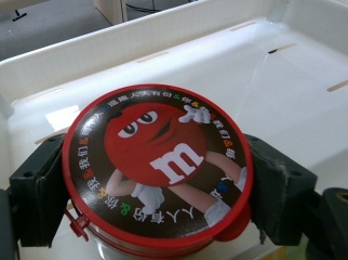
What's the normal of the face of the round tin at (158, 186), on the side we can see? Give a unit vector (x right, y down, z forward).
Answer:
x=0.16, y=-0.58, z=-0.80
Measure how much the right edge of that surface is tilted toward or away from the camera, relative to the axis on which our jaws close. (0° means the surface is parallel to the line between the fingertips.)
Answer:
1° away from the camera.
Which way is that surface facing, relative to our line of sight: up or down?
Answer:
Up.
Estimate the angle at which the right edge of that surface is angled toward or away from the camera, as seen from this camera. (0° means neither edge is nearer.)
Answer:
7° away from the camera.
